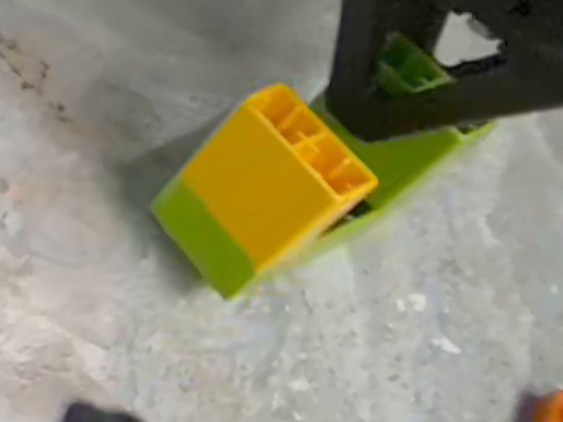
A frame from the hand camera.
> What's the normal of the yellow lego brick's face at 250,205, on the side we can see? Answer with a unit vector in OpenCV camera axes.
(-0.57, 0.36, -0.74)
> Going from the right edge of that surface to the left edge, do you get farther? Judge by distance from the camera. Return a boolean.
true
